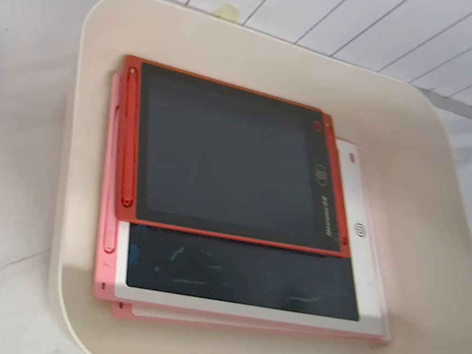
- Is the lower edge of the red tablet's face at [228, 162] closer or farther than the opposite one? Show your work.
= Normal (right, down, forward): (0.62, -0.31, -0.73)
Result: Closer
